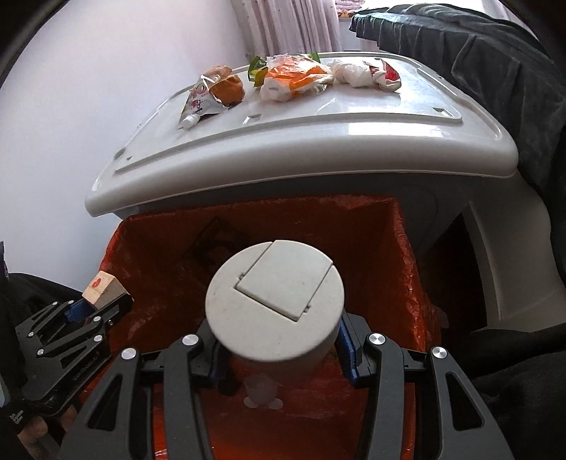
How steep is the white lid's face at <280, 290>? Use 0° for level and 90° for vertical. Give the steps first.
Normal (right, down, forward): x=-0.08, y=-0.71, z=-0.70
Up: x=-0.21, y=-0.56, z=-0.80
Result: 13 degrees
